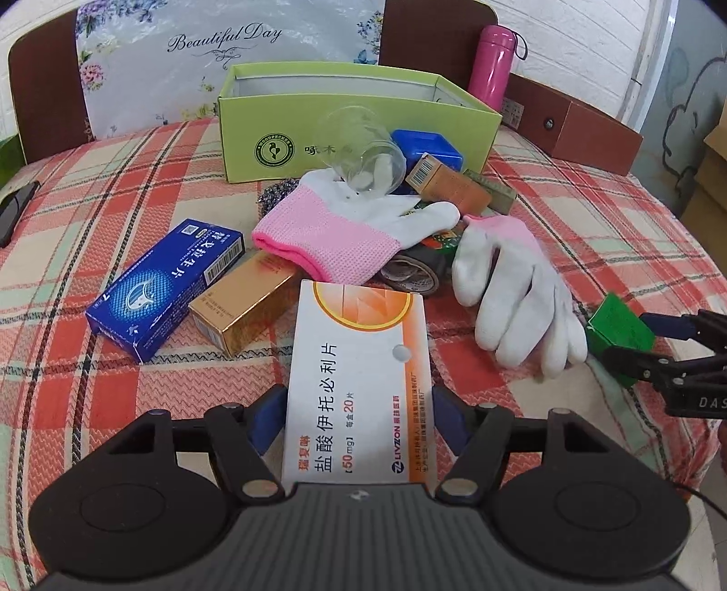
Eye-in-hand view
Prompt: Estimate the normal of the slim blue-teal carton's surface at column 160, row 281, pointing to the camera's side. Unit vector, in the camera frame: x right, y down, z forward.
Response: [0.12, -0.71, -0.70]

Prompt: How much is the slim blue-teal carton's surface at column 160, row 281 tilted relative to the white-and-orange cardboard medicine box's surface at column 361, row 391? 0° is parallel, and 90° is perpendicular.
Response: 11°

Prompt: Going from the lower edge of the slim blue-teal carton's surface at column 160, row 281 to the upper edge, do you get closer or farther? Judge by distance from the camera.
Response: Farther

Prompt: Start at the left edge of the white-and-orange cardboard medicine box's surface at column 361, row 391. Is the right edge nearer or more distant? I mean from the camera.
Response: More distant

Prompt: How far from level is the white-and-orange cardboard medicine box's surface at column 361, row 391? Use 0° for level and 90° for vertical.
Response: 8°

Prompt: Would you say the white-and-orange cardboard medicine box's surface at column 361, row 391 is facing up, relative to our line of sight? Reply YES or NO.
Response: YES

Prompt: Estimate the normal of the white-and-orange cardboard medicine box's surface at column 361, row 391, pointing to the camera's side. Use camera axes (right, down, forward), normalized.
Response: [0.16, -0.56, -0.81]

